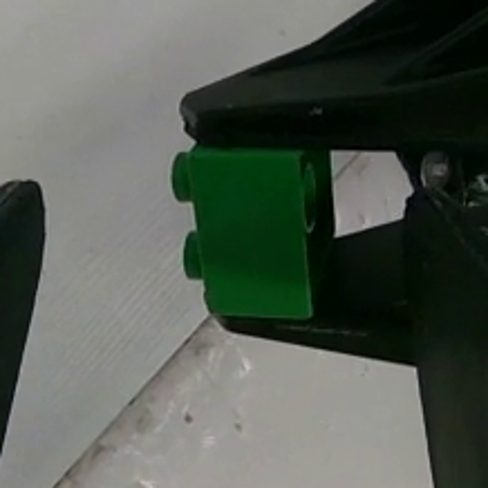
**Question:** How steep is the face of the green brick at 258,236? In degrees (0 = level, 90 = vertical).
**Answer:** 56 deg

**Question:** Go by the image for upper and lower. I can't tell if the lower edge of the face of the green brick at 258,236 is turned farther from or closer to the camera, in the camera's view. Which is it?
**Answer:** farther

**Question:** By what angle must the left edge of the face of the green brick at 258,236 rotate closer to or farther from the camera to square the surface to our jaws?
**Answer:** turn it 15 deg closer to the camera

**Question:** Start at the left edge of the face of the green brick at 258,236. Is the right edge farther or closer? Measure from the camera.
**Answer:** closer

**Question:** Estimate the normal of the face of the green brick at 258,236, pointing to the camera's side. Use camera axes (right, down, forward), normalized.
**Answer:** (-0.27, 0.47, -0.84)

